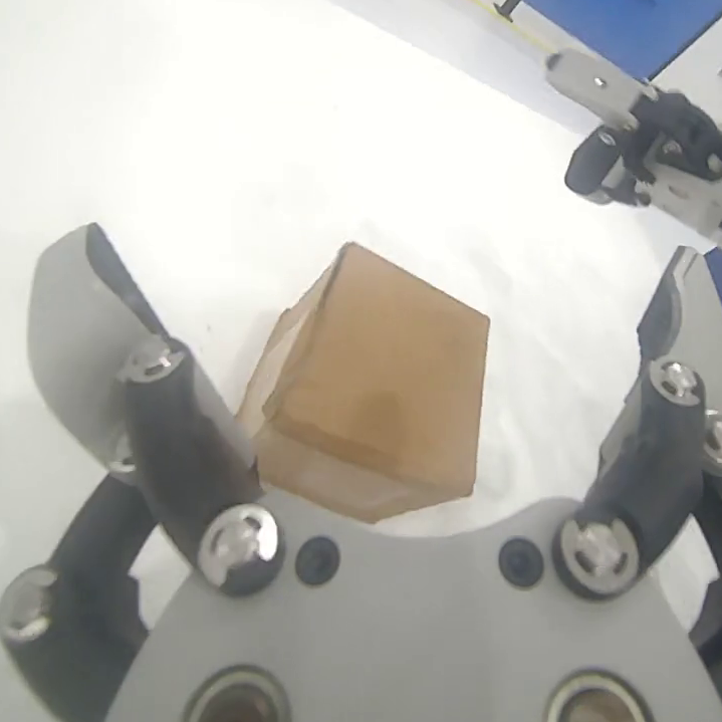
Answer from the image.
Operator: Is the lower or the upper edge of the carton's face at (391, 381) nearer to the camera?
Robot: Lower
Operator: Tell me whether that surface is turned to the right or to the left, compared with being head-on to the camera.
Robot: Right
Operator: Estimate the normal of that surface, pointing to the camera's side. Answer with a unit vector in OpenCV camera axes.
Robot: (0.45, -0.37, -0.82)
